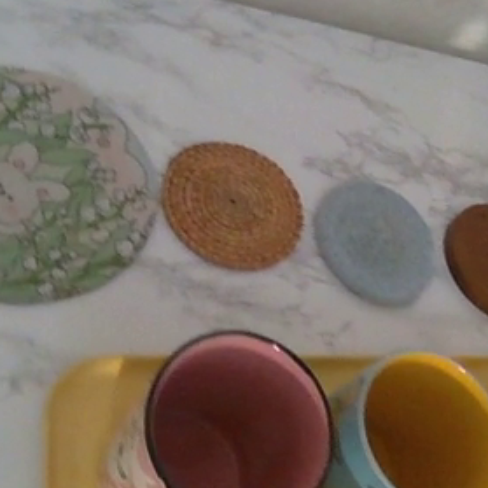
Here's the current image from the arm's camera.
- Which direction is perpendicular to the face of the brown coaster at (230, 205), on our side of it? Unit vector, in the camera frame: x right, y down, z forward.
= [0.34, -0.49, -0.80]
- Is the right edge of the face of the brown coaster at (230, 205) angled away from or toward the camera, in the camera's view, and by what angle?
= away by 23 degrees
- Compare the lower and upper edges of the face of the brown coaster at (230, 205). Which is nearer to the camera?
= lower
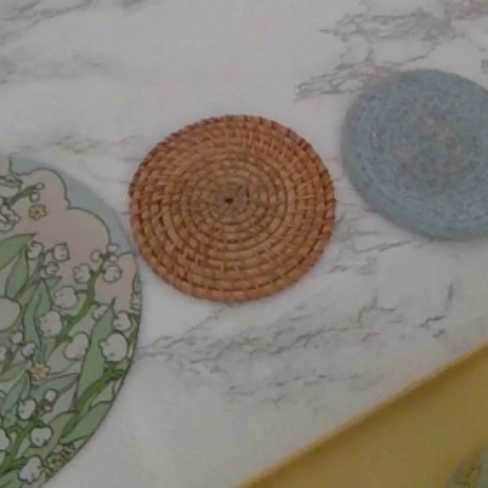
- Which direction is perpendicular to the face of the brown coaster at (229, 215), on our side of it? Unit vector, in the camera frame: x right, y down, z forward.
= [-0.01, -0.41, -0.91]
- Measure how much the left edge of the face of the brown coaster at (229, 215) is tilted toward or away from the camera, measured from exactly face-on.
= away by 2 degrees
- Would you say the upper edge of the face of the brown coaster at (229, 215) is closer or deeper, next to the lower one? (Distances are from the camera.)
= deeper
